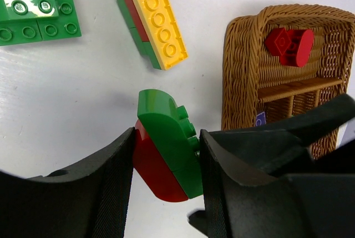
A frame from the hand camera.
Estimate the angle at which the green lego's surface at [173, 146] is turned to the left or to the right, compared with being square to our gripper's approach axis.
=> Right by 5°
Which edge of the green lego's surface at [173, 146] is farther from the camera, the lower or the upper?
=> Lower
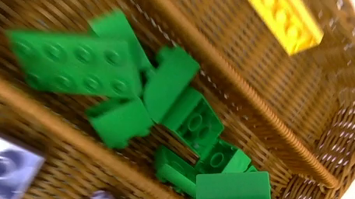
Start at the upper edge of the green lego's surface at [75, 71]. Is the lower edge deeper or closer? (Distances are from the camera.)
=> Deeper
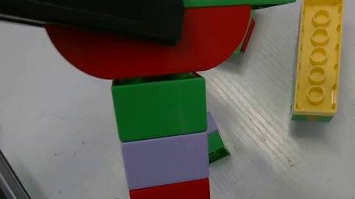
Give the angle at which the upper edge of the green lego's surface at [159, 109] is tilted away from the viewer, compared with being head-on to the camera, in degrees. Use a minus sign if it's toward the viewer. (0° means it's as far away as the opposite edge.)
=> -15
